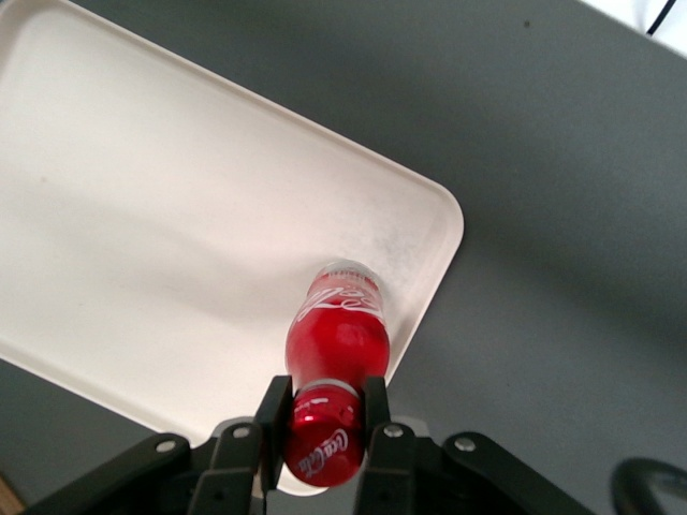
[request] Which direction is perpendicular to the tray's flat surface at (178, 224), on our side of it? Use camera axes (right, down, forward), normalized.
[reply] [0.00, 0.06, -1.00]
